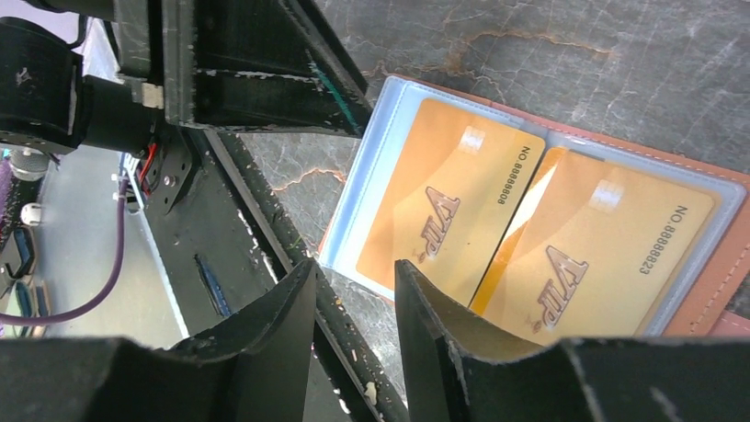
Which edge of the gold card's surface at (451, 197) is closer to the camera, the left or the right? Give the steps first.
Normal (right, down, forward): [-0.34, 0.07, -0.94]
Result: the right edge
